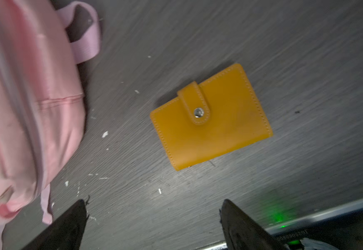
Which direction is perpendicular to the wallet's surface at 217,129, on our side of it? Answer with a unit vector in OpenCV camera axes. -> [-0.14, 0.17, -0.98]
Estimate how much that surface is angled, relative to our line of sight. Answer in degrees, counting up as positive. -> -11
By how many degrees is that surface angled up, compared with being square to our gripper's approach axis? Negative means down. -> 16
